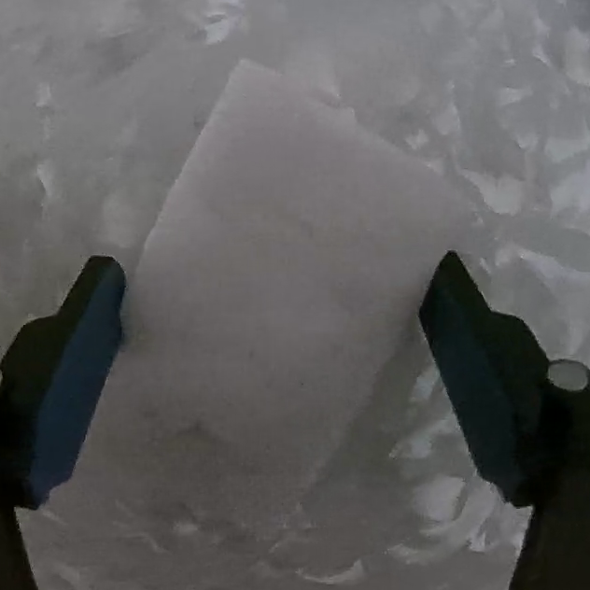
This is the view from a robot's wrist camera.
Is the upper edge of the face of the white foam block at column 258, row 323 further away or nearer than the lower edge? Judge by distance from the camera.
Nearer
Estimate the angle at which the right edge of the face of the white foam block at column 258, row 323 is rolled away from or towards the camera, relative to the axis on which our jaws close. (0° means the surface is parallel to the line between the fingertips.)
Towards the camera by 5°
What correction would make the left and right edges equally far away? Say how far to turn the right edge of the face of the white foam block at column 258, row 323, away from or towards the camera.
Turn it away from the camera by 6°
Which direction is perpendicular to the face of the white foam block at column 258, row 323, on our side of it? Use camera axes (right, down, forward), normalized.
(-0.04, 0.09, -0.99)
